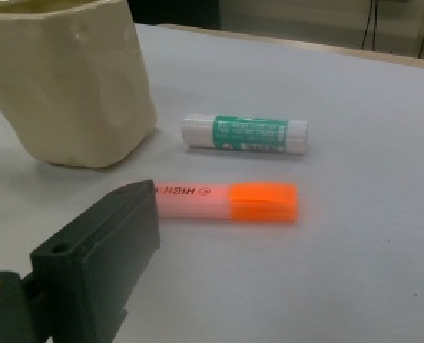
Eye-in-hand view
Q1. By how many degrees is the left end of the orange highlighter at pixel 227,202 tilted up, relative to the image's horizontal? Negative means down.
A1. 0

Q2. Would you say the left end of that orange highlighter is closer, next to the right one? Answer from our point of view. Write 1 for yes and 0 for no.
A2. 0

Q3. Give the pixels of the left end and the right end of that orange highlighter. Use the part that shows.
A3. 154,201 and 297,202

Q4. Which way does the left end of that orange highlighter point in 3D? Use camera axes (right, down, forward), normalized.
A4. (-0.97, 0.00, 0.23)

